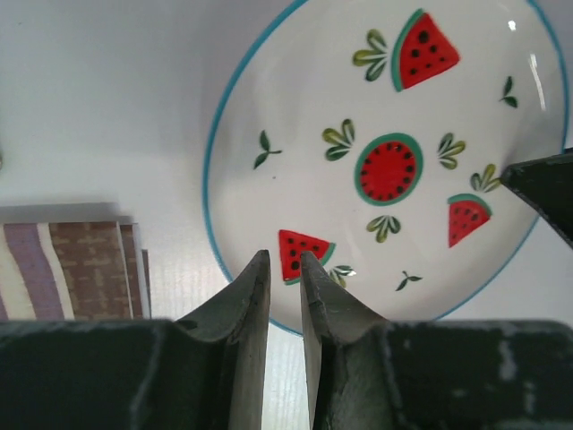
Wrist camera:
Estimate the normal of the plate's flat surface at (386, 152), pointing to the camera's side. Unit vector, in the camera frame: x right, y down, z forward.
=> x=0.20, y=0.40, z=-0.89
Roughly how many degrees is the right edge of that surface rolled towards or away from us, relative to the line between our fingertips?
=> 12° away
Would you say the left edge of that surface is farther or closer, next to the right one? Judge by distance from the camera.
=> closer
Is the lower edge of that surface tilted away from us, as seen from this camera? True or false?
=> true
